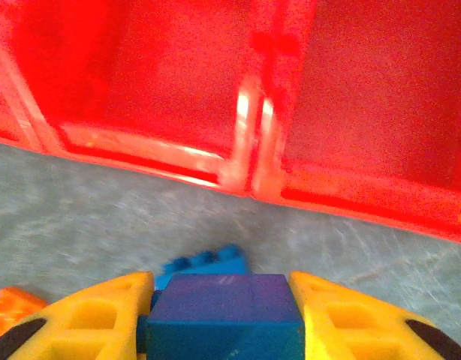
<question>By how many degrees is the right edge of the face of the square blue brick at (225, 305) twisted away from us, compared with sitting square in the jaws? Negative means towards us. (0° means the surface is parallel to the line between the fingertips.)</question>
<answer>1</answer>
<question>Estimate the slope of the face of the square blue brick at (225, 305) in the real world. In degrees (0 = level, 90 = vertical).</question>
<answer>78 degrees</answer>
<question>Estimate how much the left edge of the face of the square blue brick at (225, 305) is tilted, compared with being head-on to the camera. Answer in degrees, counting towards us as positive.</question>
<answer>2</answer>
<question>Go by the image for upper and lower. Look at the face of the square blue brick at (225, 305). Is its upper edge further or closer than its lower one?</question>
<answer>further</answer>
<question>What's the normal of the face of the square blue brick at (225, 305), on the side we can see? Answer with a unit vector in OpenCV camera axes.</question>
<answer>x=0.02, y=-0.99, z=-0.15</answer>
